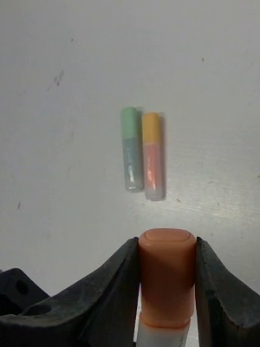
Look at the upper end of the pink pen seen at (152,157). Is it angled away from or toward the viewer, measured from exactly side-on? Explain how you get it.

Ends: upper (150,113); lower (154,200)
Axis, lower to upper (right, down, forward): (-0.04, -0.98, 0.17)
Result: Away

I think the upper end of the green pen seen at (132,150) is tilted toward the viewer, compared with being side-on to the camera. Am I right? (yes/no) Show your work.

Ends: upper (129,107); lower (135,191)
Axis, lower to upper (right, down, forward): (-0.06, -0.98, 0.20)
Result: No

